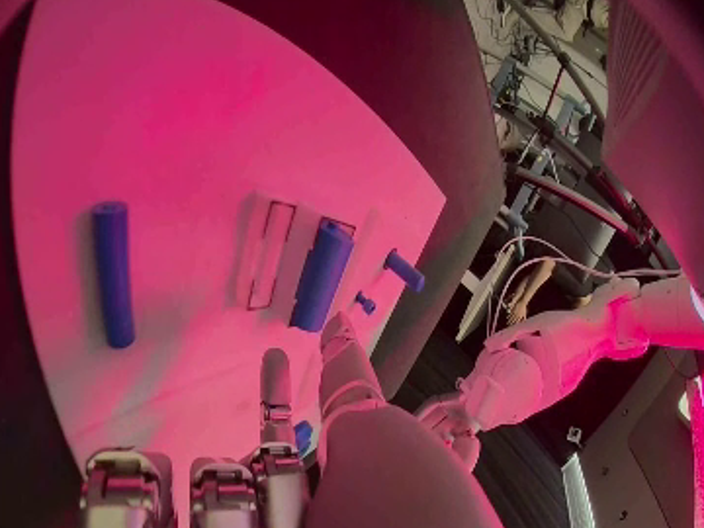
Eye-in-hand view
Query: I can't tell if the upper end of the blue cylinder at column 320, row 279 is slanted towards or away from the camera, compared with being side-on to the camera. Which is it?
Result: towards the camera
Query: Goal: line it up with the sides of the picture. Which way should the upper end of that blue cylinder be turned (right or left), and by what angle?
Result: turn it left by 21 deg
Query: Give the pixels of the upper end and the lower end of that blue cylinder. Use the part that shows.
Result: column 340, row 228 and column 302, row 330
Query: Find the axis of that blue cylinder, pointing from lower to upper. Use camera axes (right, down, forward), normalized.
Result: [0.45, -0.85, -0.27]
